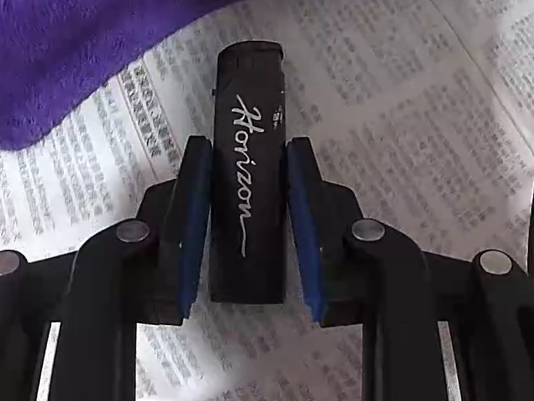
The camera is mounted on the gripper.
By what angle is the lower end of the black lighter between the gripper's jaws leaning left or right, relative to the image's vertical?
0°
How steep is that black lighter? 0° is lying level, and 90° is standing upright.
3°
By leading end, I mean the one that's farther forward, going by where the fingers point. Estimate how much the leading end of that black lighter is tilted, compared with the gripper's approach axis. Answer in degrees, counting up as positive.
48
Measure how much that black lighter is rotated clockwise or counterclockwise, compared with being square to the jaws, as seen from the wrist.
clockwise by 1°
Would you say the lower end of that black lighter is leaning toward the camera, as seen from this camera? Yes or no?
yes
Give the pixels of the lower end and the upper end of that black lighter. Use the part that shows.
(248, 304) and (250, 40)
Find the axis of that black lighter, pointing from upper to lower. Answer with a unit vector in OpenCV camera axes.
(0.00, 1.00, -0.10)
